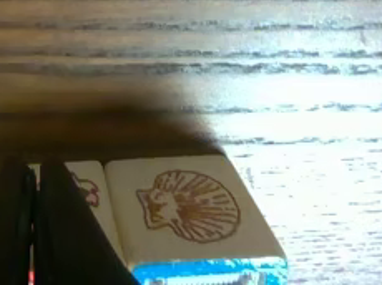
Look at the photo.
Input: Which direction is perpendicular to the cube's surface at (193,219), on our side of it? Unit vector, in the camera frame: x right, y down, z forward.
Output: x=0.12, y=-0.74, z=-0.66
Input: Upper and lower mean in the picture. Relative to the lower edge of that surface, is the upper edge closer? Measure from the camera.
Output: No
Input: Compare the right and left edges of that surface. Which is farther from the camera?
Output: Right
